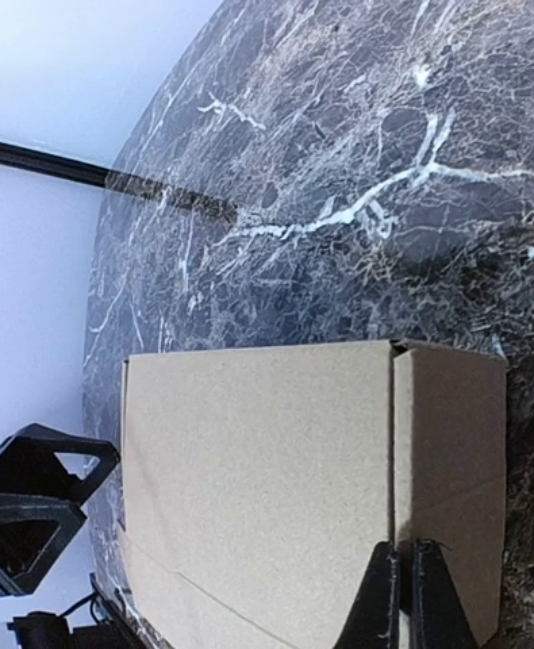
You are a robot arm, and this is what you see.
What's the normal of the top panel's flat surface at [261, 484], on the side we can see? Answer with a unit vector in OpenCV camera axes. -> (-0.82, -0.12, -0.57)
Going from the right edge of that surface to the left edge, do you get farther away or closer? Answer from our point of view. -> farther away
